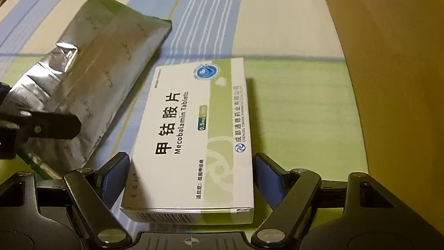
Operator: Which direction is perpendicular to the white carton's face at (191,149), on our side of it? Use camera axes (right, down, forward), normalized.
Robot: x=-0.10, y=-0.58, z=-0.81
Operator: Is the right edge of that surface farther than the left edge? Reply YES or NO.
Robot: NO
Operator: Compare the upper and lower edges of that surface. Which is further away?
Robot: upper
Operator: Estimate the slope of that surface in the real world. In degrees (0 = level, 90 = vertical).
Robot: 6°
